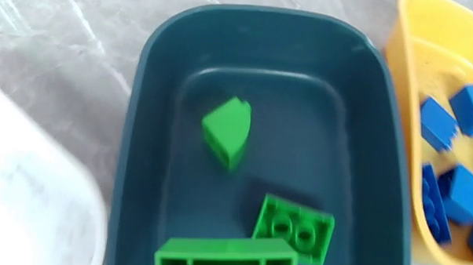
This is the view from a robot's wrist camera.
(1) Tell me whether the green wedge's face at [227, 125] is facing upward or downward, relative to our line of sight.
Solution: upward
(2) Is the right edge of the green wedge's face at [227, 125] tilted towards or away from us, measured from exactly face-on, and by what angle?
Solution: away from us by 1°
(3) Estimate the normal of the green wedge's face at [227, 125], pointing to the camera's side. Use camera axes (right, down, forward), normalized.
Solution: [0.04, -0.38, -0.93]
